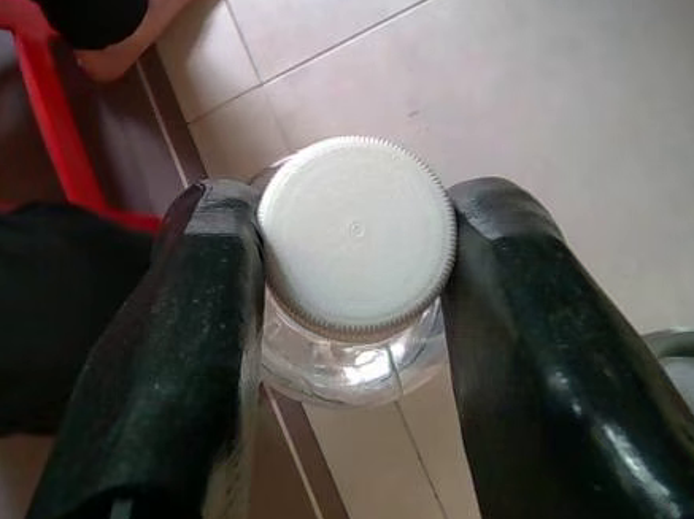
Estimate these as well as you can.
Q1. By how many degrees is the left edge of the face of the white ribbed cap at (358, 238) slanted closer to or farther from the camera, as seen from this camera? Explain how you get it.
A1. Normal (right, down, forward): [-0.03, -0.14, -0.99]
Result: 1 degree farther.

